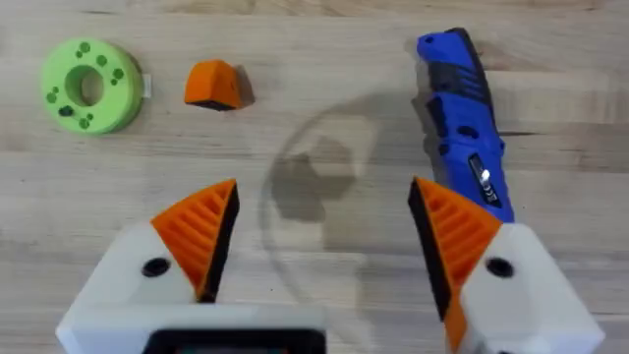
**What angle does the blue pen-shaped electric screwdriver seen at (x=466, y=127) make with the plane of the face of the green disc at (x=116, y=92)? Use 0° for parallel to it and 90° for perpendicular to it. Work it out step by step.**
Ends: upper (x=442, y=28); lower (x=490, y=225)
Axis, lower to upper (right, down, forward): [-0.24, -0.97, -0.02]
Other normal: [-0.07, 0.11, -0.99]
Result: 4 degrees.

